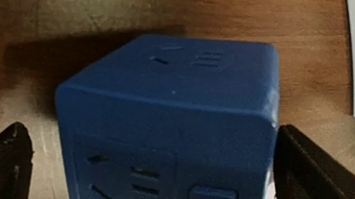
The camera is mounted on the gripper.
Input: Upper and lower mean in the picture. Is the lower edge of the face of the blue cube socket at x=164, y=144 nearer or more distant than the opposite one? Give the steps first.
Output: Normal (right, down, forward): [-0.24, 0.43, -0.87]
Result: more distant
